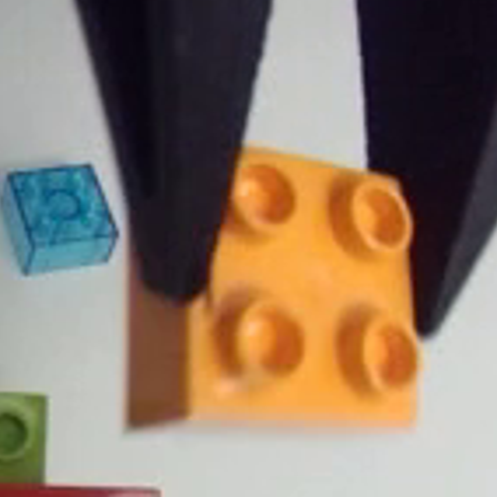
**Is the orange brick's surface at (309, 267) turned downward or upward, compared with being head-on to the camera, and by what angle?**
up by 20 deg

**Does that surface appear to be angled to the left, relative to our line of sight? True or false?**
false

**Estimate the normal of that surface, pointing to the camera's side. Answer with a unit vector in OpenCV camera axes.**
(0.45, -0.31, -0.84)

